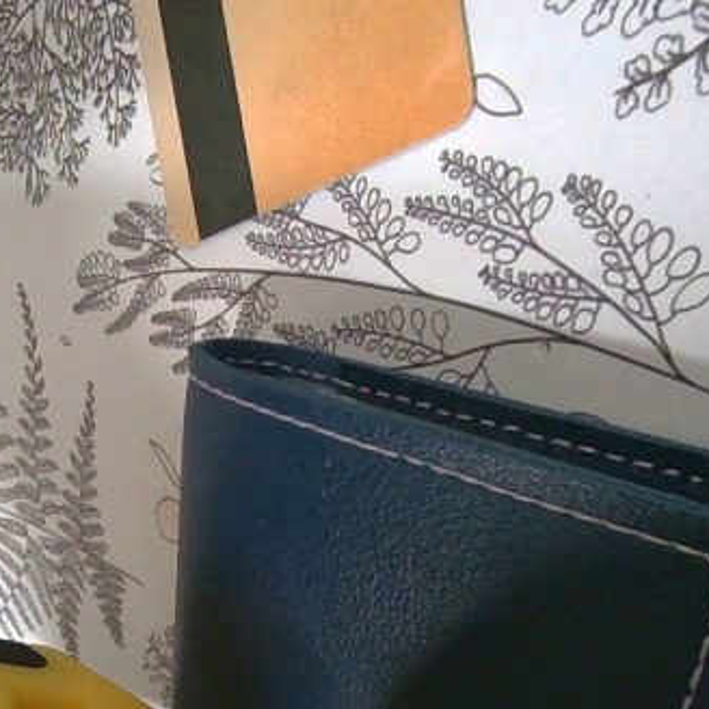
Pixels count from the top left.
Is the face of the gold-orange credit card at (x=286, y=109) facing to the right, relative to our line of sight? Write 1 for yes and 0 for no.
0
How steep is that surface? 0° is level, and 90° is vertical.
0 deg.
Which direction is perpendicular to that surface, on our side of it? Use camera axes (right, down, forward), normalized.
[-0.64, 0.04, -0.76]
